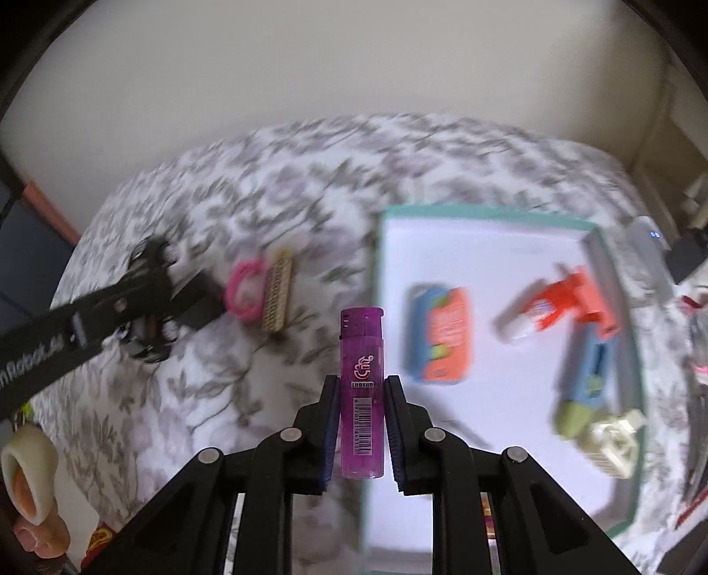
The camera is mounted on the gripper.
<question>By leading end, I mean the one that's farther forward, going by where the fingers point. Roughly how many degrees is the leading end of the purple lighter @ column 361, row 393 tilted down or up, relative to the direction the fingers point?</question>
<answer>63° up</answer>
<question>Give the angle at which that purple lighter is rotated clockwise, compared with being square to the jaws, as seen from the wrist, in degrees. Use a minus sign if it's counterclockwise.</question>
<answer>-1</answer>
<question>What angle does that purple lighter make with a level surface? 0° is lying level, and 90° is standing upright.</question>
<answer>11°</answer>
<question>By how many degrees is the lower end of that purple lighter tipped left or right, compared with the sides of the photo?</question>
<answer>1° right</answer>
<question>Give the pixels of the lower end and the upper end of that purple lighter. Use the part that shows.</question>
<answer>column 362, row 478 and column 360, row 307</answer>
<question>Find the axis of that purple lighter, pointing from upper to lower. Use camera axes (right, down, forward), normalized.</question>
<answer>x=0.01, y=0.95, z=-0.30</answer>
